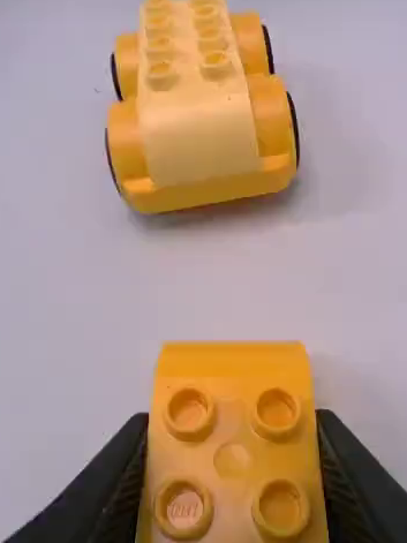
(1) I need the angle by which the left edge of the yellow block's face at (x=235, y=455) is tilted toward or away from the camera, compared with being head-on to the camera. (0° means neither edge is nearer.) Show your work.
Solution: Normal (right, down, forward): [-0.09, -0.51, -0.85]
Result: Away by 2°.
